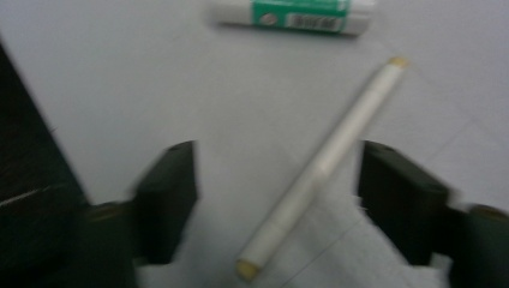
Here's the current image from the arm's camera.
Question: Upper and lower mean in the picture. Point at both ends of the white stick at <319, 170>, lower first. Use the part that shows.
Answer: <239, 275> and <403, 58>

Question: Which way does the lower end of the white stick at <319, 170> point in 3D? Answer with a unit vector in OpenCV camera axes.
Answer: x=-0.63, y=0.75, z=-0.20

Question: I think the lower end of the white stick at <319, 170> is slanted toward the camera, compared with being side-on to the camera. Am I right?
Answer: Yes

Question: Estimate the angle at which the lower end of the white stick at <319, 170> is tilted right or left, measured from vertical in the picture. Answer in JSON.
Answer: {"direction": "left", "degrees": 37}

